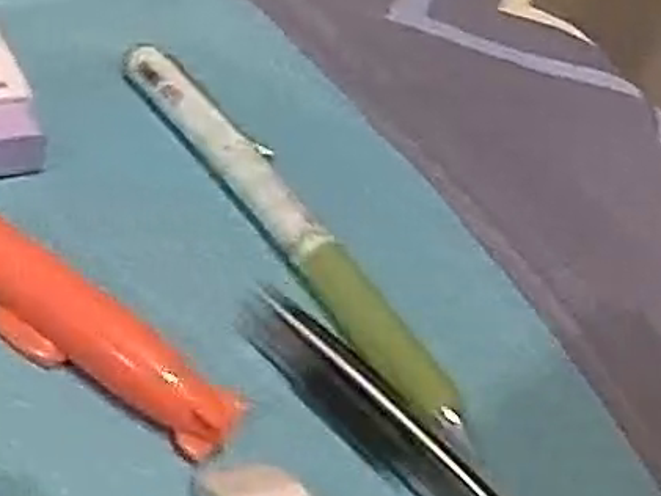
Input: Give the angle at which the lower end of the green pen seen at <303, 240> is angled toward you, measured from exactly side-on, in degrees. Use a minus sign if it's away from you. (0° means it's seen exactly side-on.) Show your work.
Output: Ends: lower <459, 445>; upper <129, 50>
Axis, upper to lower (right, down, forward): (0.58, 0.68, -0.45)
Result: 30
